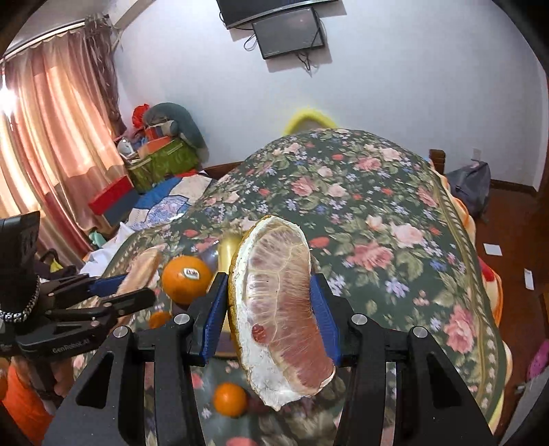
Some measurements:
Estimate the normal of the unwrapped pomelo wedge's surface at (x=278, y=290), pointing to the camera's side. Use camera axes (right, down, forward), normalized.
x=0.45, y=-0.49, z=-0.74
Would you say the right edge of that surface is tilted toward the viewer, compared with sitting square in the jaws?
no
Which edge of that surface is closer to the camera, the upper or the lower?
the lower edge
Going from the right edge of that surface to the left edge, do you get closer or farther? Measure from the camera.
closer
